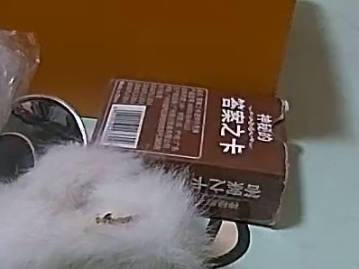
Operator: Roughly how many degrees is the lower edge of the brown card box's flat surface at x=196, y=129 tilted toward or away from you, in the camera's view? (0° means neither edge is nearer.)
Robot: 52 degrees toward
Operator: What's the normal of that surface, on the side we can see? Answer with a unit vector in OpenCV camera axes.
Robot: x=0.07, y=-0.78, z=-0.62
